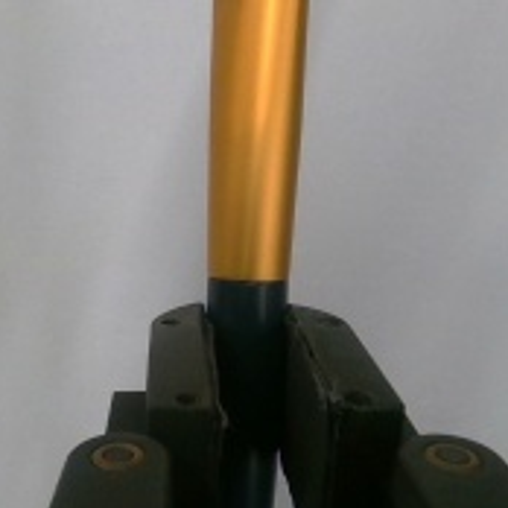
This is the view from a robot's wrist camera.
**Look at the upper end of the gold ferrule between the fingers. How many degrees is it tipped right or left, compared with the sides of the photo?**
4° right

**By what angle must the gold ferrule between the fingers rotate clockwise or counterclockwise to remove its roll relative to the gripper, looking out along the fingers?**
turn it 2° counterclockwise

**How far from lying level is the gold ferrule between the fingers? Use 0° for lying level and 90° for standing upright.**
13°

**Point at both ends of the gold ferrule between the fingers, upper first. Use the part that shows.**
267,1 and 247,280

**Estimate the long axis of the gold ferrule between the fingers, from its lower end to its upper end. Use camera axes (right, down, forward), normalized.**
x=0.06, y=-0.98, z=-0.18

